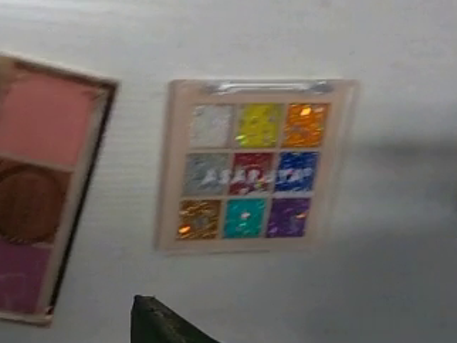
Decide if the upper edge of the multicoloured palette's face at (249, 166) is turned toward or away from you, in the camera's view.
Toward me
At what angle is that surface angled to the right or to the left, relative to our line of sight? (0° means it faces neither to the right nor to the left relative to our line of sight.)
26° to the right
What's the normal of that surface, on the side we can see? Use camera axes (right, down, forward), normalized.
[0.40, 0.25, -0.88]
